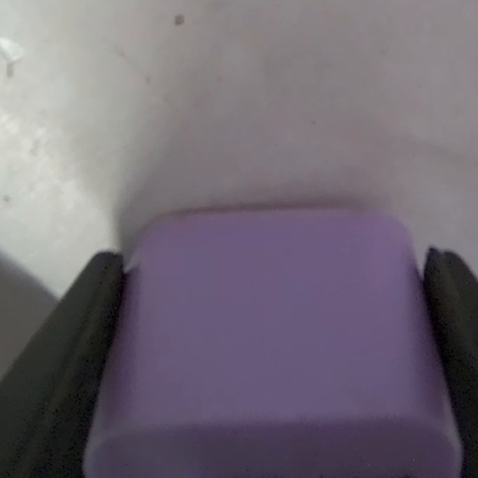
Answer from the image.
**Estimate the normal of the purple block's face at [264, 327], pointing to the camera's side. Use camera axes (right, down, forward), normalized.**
(-0.01, -0.57, -0.82)

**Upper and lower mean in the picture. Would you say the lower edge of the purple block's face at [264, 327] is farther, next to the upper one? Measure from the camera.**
No

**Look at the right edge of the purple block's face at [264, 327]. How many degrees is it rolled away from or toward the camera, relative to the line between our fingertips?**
Away from the camera by 3 deg

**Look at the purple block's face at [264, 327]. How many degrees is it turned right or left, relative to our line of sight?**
Right by 1 deg

